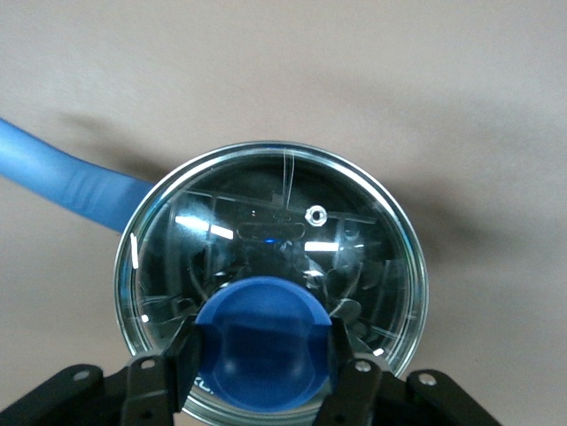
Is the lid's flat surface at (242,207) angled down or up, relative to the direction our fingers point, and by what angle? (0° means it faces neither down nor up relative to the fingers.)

down by 4 degrees

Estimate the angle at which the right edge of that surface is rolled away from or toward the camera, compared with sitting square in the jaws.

0 degrees

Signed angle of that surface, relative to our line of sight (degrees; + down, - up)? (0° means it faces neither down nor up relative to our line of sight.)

8

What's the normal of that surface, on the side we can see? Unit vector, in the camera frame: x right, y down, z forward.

(-0.01, 0.15, -0.99)

